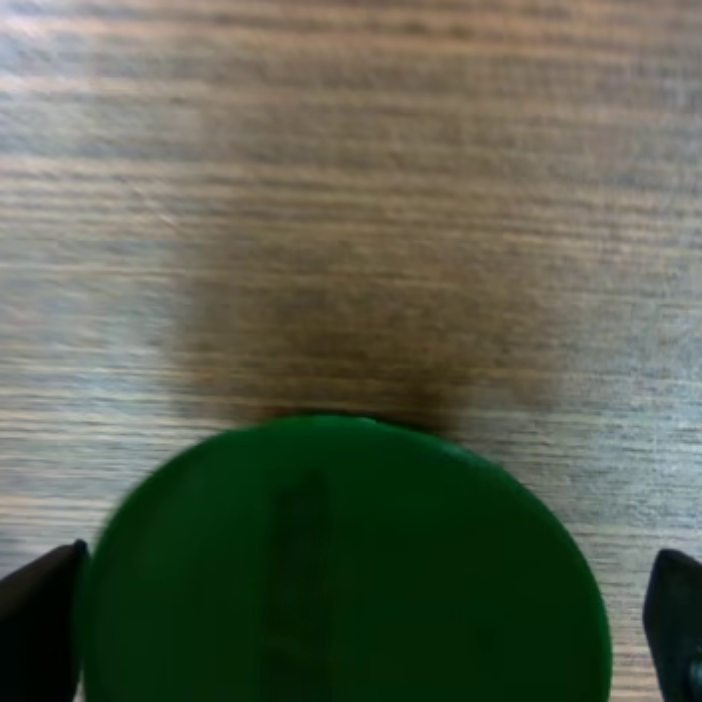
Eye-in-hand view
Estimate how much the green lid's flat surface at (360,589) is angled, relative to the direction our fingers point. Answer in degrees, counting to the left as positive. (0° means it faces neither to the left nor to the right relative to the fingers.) -1
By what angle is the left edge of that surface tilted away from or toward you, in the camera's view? 0°
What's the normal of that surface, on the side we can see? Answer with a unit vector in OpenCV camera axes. (-0.01, -0.08, -1.00)
